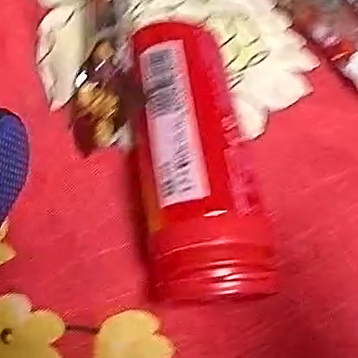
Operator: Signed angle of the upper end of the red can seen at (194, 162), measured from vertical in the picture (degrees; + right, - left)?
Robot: -9
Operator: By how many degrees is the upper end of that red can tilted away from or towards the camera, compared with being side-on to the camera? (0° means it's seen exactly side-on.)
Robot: away from the camera by 28 degrees
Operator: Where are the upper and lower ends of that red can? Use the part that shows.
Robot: (173, 19) and (219, 303)
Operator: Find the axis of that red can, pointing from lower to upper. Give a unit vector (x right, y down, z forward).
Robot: [-0.12, -0.90, 0.42]
